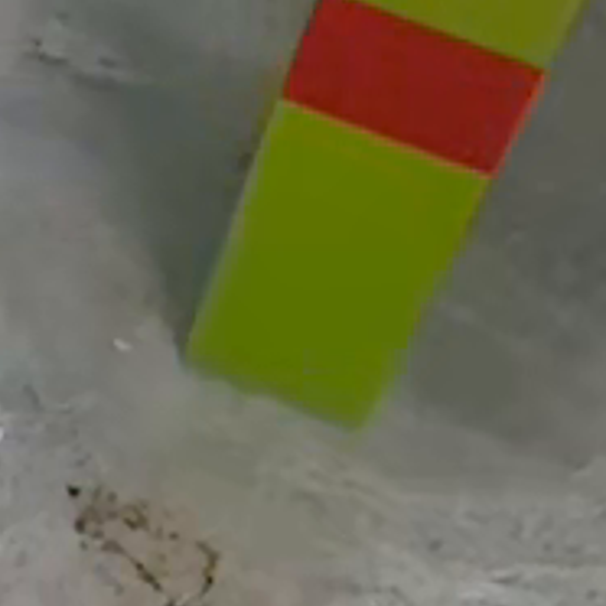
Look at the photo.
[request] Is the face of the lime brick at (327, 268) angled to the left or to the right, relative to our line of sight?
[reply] Left.
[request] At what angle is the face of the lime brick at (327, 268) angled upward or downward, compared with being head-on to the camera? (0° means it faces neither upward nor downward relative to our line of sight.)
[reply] Down by 47 deg.
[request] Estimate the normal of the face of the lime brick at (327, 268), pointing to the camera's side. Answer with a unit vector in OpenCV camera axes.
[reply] [-0.21, 0.72, -0.66]
